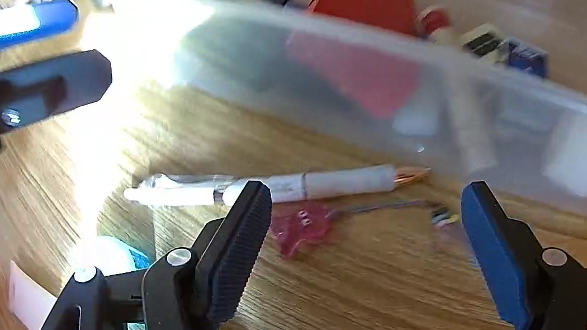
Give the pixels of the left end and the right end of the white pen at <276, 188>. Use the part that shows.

<124, 192> and <429, 173>

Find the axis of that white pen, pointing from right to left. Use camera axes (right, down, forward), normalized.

(-0.98, 0.08, 0.16)

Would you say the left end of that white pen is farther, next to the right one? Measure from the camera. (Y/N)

Y

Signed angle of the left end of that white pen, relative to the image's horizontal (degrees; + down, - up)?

4

